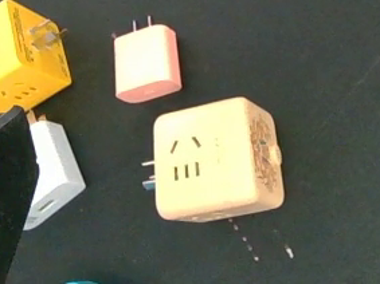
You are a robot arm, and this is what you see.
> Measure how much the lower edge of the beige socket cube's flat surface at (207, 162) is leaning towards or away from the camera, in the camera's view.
8° towards
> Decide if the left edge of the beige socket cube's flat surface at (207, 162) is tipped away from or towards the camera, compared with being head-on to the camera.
away
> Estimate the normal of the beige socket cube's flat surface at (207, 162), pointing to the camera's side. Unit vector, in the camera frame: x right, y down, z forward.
x=-0.43, y=-0.16, z=-0.89
